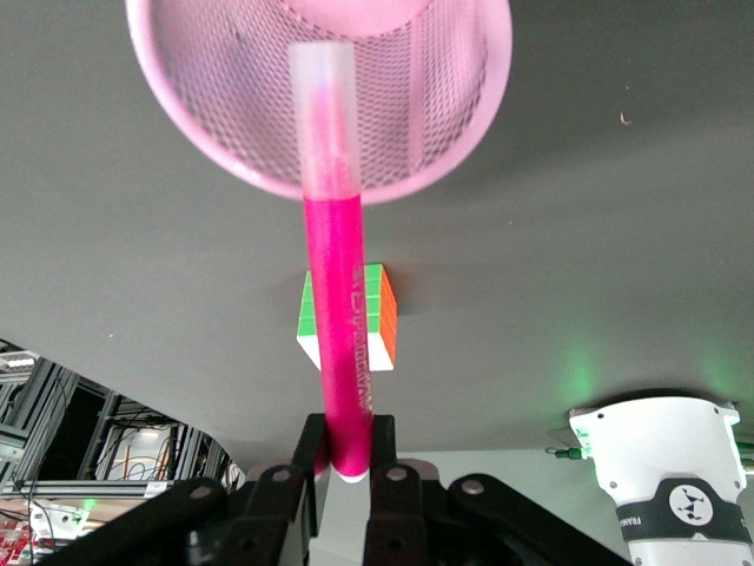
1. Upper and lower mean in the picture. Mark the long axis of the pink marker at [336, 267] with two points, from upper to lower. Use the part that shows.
[321, 41] and [351, 482]
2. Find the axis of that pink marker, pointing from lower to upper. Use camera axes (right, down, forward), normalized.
x=-0.03, y=-0.94, z=-0.34
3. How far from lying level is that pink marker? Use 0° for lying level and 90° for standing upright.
36°
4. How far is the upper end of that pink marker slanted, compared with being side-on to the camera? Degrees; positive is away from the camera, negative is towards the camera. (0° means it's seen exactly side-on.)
-22
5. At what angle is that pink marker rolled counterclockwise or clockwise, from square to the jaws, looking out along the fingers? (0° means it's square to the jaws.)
counterclockwise by 1°
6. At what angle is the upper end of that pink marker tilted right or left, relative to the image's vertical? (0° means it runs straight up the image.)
left by 4°
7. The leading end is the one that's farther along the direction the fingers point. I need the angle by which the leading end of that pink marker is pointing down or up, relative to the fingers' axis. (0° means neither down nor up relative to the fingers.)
down by 74°
